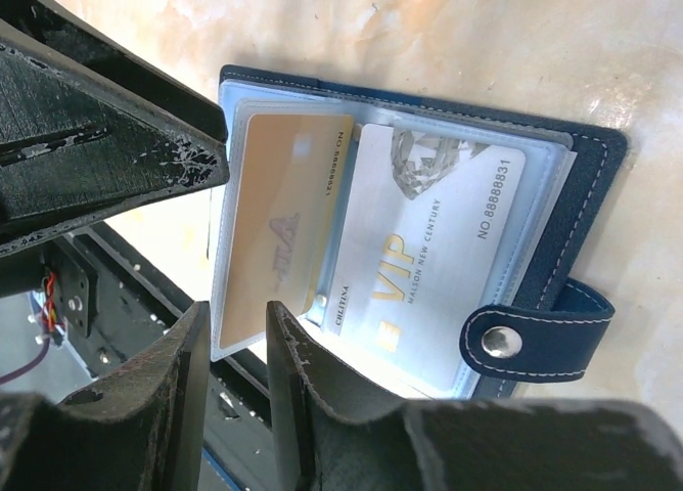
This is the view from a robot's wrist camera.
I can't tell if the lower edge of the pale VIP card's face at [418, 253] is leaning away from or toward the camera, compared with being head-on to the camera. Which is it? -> Away.
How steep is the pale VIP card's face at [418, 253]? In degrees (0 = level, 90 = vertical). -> 1°.
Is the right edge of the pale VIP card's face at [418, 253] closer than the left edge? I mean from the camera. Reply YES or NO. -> YES
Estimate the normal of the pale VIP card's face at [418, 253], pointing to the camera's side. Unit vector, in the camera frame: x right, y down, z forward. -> (-0.57, 0.20, -0.80)
